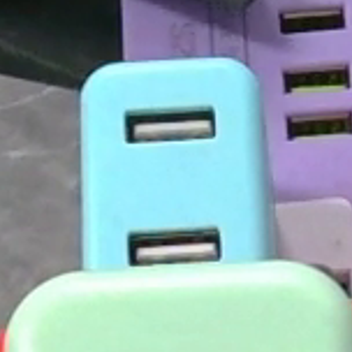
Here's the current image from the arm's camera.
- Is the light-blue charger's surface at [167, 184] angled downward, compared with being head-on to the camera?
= no
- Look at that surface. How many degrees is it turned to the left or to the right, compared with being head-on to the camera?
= 10° to the left
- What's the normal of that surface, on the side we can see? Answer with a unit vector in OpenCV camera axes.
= (-0.14, -0.47, -0.87)
